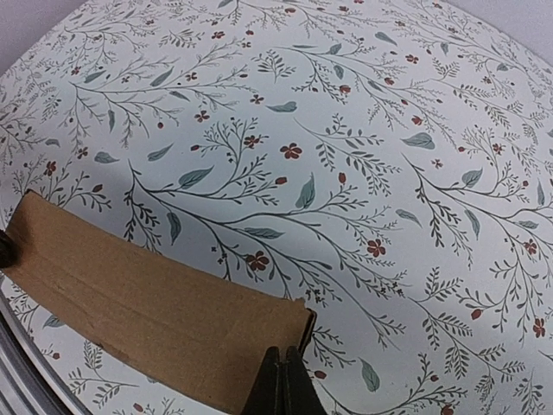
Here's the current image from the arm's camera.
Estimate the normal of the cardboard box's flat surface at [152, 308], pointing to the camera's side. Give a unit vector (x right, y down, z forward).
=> x=-0.04, y=-0.41, z=-0.91
